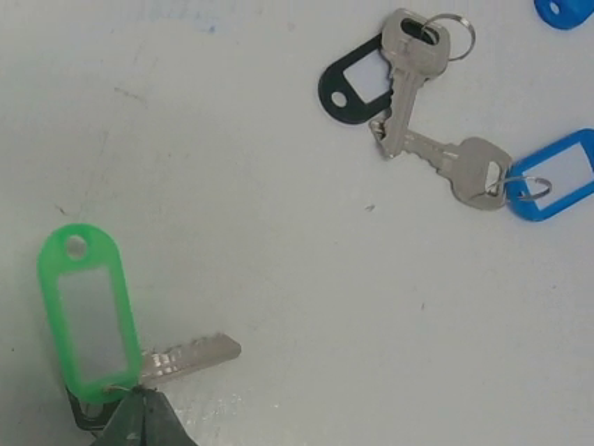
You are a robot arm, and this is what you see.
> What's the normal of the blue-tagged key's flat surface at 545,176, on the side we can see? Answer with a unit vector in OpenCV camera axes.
[0.41, -0.30, -0.86]
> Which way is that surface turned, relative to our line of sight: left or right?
Right
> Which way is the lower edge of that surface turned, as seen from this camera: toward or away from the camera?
Toward
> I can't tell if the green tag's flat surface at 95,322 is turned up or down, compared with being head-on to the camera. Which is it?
Up
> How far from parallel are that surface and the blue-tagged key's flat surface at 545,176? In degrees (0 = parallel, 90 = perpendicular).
3°
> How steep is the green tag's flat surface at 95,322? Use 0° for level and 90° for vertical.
2°
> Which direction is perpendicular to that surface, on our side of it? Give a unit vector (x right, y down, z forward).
[0.43, -0.34, -0.84]
